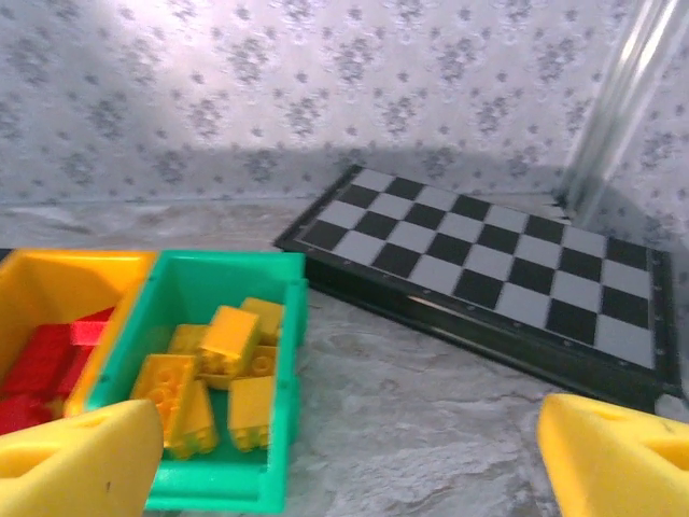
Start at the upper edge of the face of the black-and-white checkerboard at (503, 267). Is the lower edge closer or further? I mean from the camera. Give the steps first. Normal (right, down, forward): (0.01, -0.74, -0.67)
Result: closer
